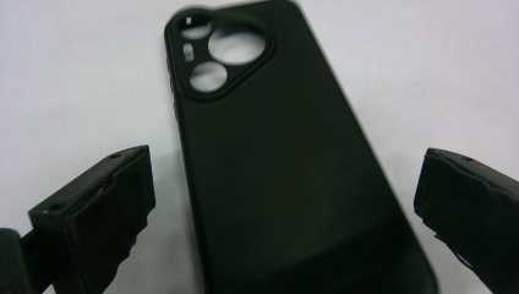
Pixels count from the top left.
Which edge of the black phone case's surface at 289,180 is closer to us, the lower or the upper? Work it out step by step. Normal (right, down, forward): x=0.00, y=-0.37, z=-0.93
Result: lower
